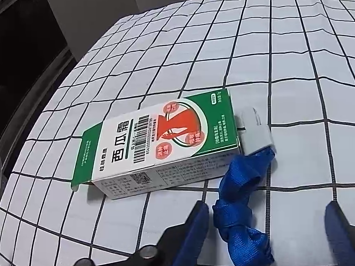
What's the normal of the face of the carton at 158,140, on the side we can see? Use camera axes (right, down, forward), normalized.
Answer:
x=-0.35, y=-0.61, z=-0.72
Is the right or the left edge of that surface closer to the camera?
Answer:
the right edge
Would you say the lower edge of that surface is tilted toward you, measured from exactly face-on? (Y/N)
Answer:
Y
